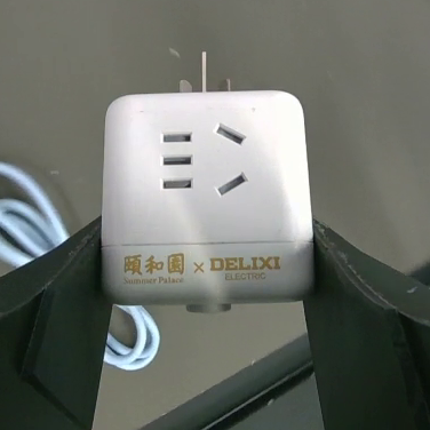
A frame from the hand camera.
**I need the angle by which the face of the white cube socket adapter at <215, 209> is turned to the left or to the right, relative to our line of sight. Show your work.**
Normal (right, down, forward): x=0.00, y=-0.16, z=-0.99
Result: 0°

